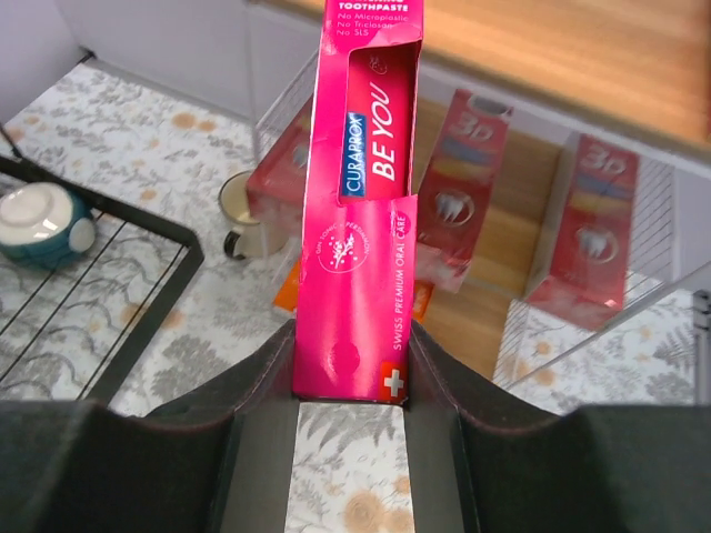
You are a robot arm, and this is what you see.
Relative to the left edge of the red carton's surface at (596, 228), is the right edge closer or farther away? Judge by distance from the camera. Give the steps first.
Normal (right, down, forward): [0.09, -0.51, -0.85]
Result: farther away
